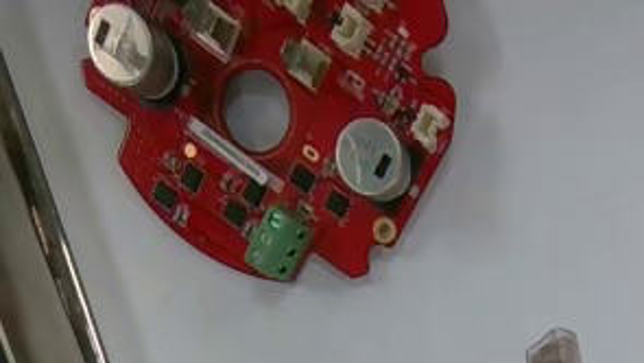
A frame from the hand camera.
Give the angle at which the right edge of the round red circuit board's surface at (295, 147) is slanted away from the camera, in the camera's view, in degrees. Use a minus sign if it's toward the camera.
-19
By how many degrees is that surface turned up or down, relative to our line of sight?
Up by 8 degrees
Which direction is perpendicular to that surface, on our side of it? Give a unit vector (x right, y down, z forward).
x=-0.29, y=-0.10, z=-0.95
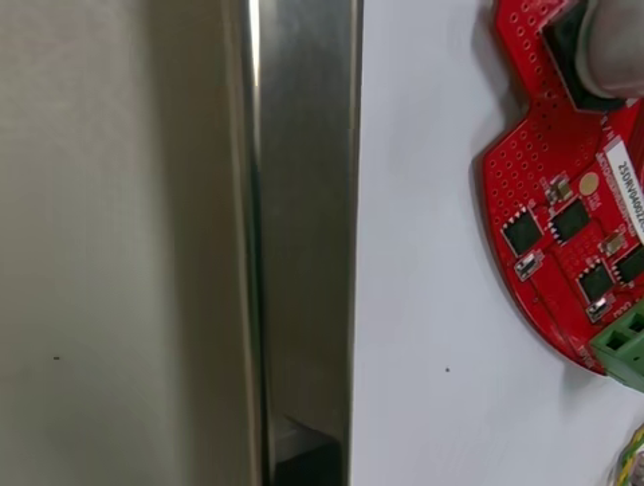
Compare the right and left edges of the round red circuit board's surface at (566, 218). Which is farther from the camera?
The right edge
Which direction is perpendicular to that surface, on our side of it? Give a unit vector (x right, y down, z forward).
x=0.31, y=0.08, z=-0.95
